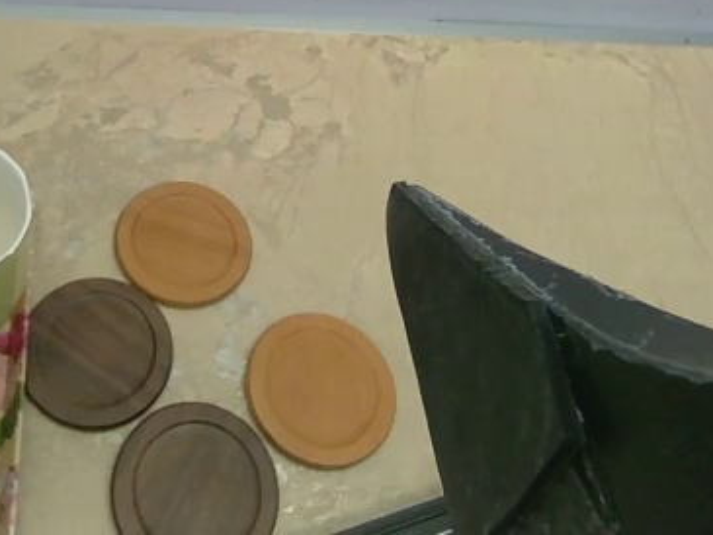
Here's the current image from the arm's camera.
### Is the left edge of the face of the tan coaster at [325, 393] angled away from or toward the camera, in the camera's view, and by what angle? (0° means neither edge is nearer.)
17° toward

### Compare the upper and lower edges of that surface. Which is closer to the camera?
lower

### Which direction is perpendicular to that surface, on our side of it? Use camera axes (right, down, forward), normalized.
(0.30, -0.47, -0.83)

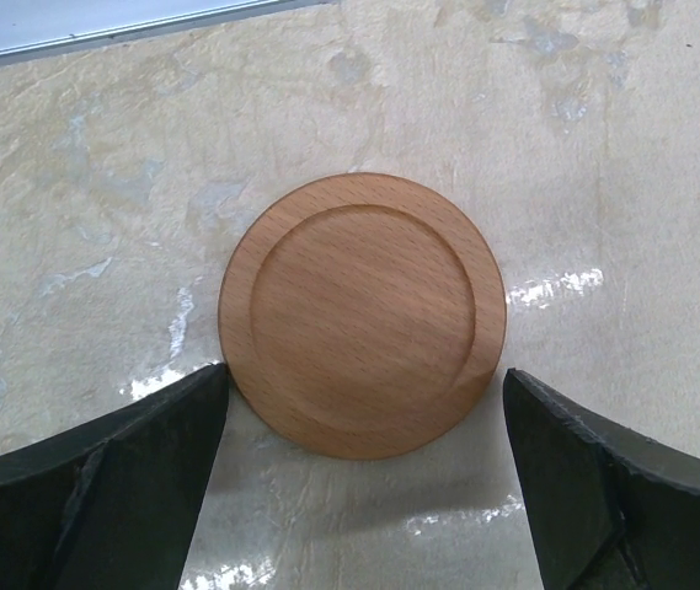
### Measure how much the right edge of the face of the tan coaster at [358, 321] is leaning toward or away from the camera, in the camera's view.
1° toward

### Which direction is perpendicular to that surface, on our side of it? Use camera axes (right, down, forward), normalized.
(-0.04, 0.01, -1.00)

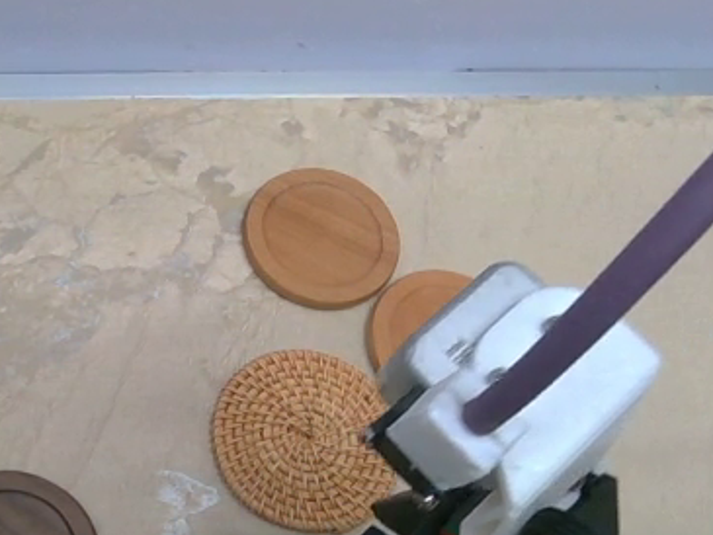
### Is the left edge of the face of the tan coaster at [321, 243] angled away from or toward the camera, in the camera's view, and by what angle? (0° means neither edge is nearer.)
20° toward

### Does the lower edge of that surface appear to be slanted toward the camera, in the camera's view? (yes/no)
yes

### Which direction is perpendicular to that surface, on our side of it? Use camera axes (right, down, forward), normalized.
(0.33, -0.52, -0.79)

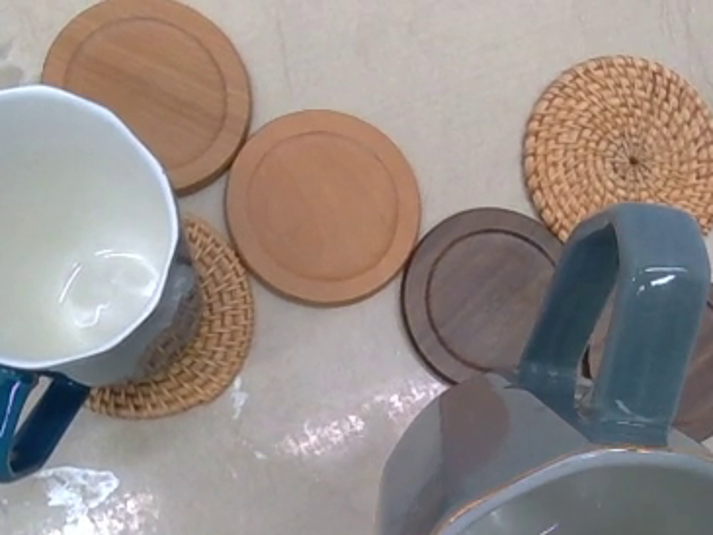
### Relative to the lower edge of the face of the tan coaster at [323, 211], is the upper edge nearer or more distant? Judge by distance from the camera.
more distant

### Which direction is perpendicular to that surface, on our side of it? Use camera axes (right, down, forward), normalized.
(0.07, -0.26, -0.96)

